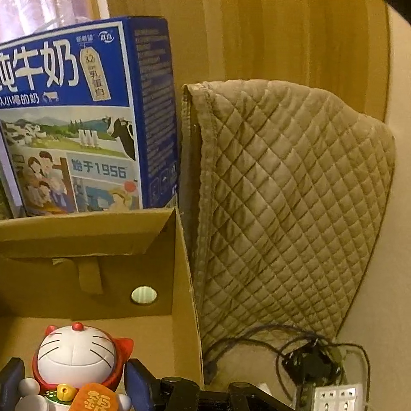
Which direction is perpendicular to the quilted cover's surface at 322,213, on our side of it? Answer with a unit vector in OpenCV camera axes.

(0.28, 0.37, -0.88)

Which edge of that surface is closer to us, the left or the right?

The left edge.

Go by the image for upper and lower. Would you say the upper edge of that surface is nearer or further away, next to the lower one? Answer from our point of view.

Nearer.

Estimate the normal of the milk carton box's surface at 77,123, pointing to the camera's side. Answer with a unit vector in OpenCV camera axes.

(-0.32, 0.46, -0.83)

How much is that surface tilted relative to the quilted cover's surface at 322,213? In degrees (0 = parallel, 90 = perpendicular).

36°.

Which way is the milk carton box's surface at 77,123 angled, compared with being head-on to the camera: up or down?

Down.

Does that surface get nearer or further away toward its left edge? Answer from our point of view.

Further away.

